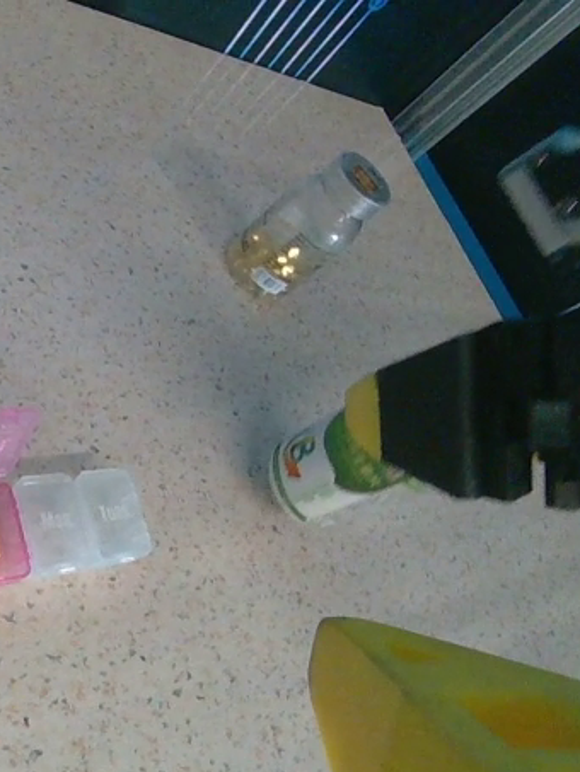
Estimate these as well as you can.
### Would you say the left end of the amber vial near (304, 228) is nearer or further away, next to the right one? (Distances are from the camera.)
Further away

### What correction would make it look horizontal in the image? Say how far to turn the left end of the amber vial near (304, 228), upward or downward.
Turn it up by 40 deg

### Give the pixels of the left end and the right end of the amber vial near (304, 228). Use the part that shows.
(238, 283) and (378, 168)

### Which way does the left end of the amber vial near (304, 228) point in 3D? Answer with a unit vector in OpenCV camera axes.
x=-0.74, y=0.49, z=0.47

